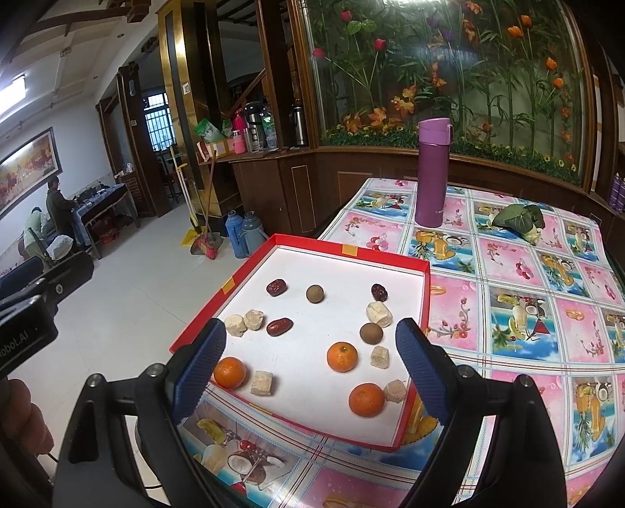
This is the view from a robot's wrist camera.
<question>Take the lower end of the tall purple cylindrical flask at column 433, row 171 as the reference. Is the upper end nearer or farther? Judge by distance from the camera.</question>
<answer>nearer</answer>
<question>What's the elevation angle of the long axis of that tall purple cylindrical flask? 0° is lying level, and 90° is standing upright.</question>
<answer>86 degrees</answer>
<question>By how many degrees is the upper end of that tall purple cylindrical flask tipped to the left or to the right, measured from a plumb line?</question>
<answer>4 degrees left</answer>
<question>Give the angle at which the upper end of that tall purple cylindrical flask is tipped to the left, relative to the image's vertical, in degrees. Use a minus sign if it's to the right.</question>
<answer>-3</answer>
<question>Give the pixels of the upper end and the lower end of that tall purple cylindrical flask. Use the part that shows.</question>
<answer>column 434, row 116 and column 427, row 227</answer>
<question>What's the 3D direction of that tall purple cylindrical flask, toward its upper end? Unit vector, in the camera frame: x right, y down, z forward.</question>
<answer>x=-0.12, y=-0.81, z=-0.57</answer>
